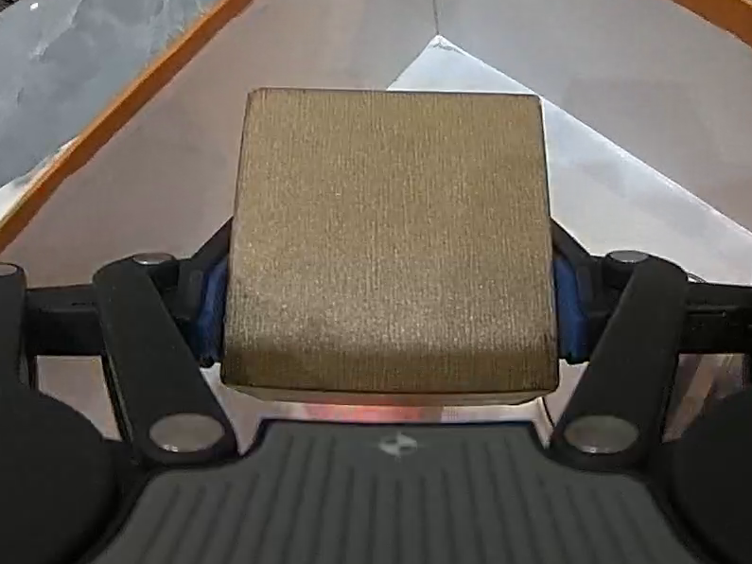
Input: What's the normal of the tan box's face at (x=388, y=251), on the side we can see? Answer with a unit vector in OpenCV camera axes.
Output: (-0.03, -0.23, -0.97)
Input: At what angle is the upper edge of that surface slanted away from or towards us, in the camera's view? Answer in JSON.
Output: {"direction": "away", "degrees": 16}
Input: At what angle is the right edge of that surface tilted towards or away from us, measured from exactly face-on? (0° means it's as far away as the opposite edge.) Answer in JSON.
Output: {"direction": "towards", "degrees": 1}
